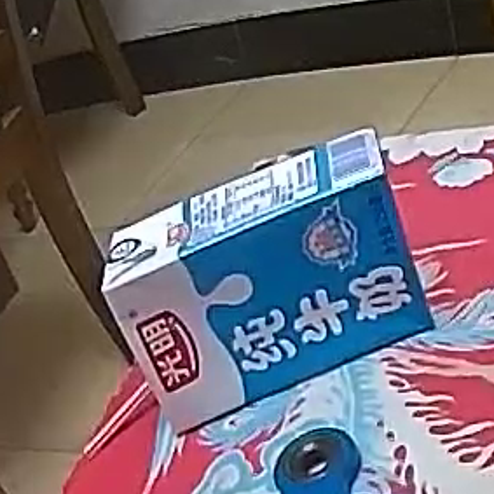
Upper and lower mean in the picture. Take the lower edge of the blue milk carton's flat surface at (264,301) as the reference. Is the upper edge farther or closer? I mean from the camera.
closer
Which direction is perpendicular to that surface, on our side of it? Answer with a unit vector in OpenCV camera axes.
(0.02, 0.46, -0.89)
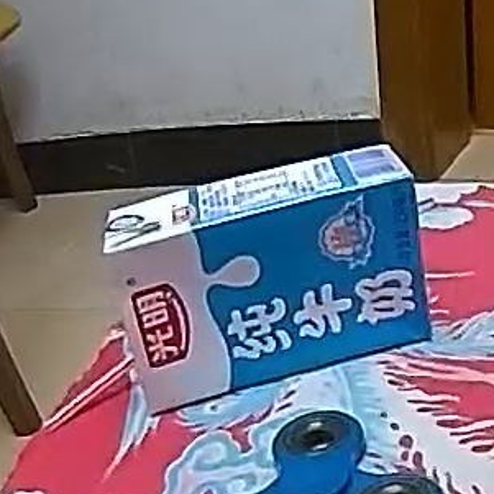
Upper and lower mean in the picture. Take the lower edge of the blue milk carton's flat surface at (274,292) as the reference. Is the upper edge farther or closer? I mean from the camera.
closer
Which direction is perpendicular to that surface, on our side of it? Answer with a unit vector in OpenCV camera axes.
(0.10, 0.38, -0.92)
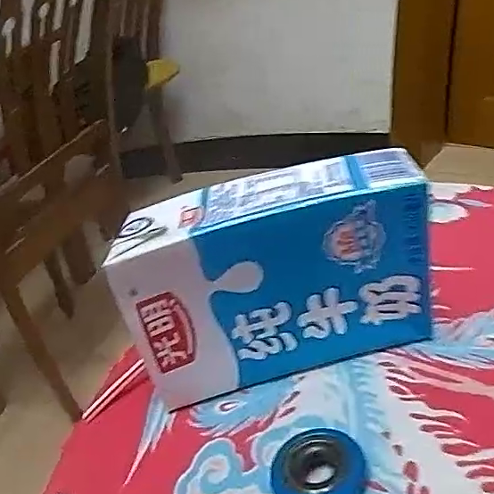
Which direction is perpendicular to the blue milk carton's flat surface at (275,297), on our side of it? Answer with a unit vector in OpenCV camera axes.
(-0.01, 0.43, -0.90)
